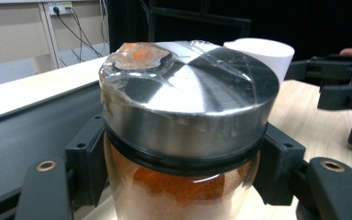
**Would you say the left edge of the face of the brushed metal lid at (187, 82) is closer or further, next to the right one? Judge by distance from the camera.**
closer

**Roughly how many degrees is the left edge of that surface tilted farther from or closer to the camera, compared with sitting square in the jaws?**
closer to the camera by 1°

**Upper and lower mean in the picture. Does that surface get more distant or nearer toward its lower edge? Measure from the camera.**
nearer

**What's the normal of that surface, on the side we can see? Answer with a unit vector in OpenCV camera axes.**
[0.08, -0.77, -0.63]

